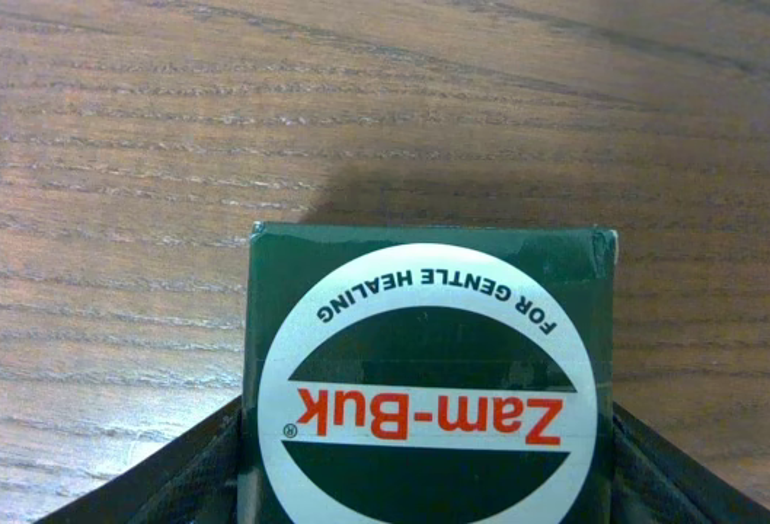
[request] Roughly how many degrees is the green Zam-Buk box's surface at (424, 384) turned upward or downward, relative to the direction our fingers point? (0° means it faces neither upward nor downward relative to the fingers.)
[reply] 28 degrees up
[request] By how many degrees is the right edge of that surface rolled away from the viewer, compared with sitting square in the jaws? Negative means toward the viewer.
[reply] 0
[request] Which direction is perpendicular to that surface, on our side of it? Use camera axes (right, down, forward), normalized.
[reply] (-0.08, -0.06, -1.00)
